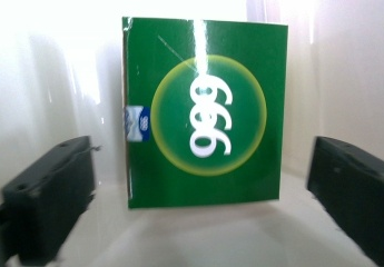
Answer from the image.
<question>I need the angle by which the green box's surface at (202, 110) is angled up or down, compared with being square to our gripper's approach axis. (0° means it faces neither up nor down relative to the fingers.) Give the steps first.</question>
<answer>Normal (right, down, forward): [0.19, 0.13, -0.97]
Fingers: [-0.05, -0.31, 0.95]
Result: up by 10 deg</answer>
